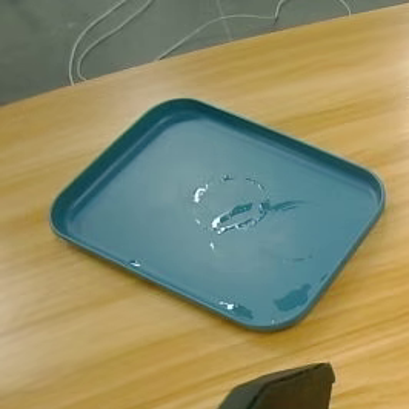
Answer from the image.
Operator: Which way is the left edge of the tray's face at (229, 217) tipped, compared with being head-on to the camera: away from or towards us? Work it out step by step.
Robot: Normal (right, down, forward): x=-0.40, y=-0.65, z=-0.65
Result: away
